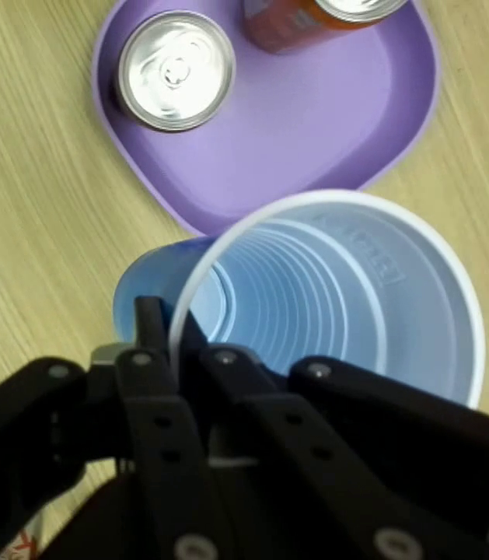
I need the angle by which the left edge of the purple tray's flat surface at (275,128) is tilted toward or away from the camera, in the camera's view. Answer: 18° toward
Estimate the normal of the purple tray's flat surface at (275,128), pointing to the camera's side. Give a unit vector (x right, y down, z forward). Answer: x=0.26, y=0.24, z=-0.94
